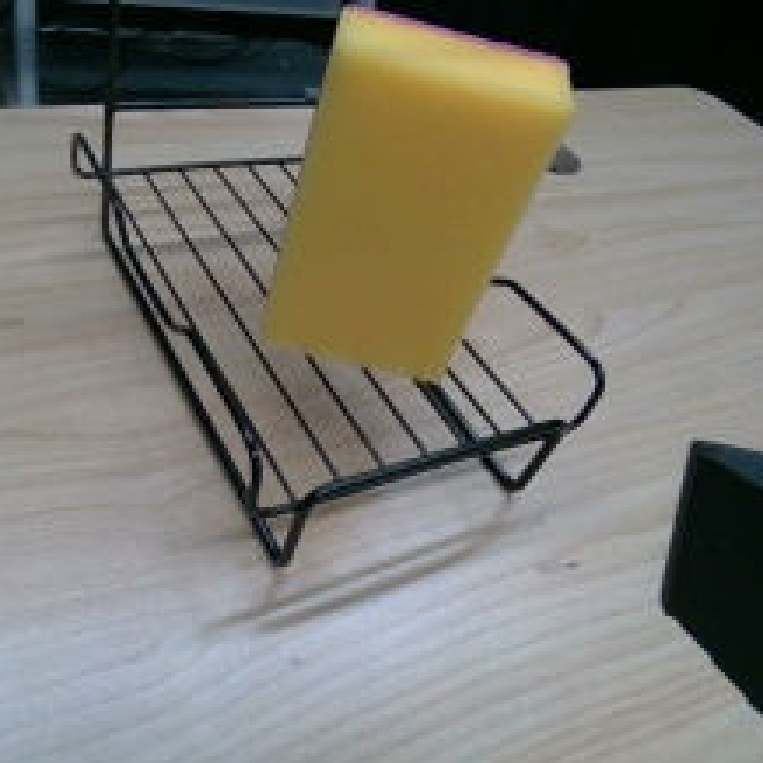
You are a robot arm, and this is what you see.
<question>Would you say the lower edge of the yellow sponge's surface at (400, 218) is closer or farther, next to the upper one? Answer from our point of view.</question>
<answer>farther</answer>
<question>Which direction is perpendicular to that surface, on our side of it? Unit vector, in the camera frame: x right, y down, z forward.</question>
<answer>[0.03, 0.66, -0.75]</answer>
